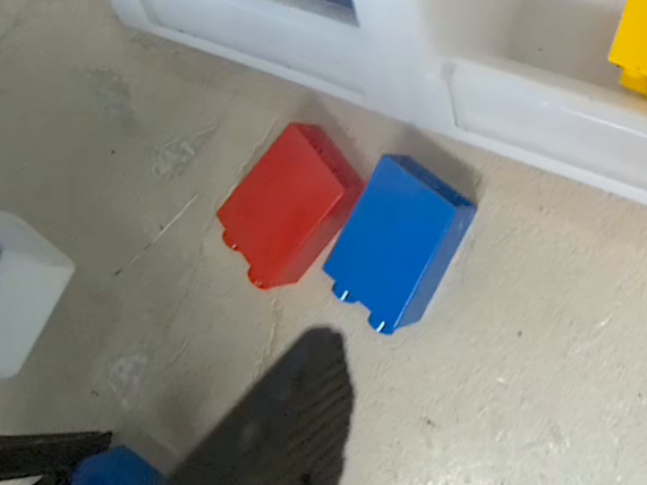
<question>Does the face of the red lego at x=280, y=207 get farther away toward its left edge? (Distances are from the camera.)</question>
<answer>Yes.</answer>
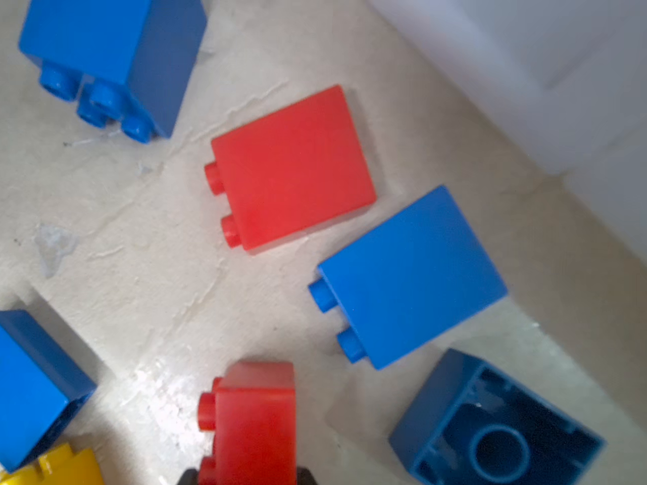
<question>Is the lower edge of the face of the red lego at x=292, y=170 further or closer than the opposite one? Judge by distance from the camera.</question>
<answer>Closer.</answer>
